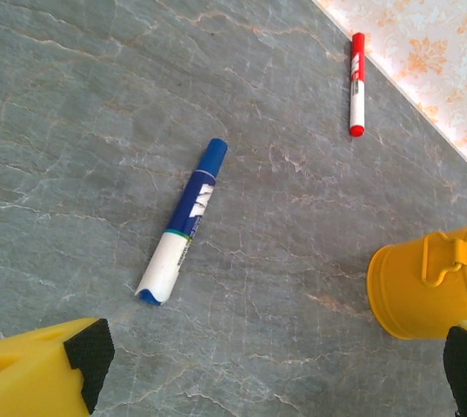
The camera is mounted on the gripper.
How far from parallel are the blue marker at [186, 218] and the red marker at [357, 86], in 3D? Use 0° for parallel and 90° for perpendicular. 10 deg
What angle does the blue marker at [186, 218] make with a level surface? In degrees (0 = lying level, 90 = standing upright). 1 deg
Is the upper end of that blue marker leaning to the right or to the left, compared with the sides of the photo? to the right
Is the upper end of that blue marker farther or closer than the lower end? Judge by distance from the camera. farther
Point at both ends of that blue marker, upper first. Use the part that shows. [221, 139] and [149, 302]
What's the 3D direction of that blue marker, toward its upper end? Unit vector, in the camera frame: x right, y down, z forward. (0.31, -0.84, 0.45)
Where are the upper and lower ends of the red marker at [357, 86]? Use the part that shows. [358, 32] and [356, 136]
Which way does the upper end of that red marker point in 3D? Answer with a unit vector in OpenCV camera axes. (0.17, -0.91, 0.39)
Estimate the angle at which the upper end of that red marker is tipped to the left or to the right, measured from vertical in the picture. to the right by 1 deg
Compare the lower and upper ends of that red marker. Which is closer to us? the lower end
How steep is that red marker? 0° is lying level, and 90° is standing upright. 0 deg
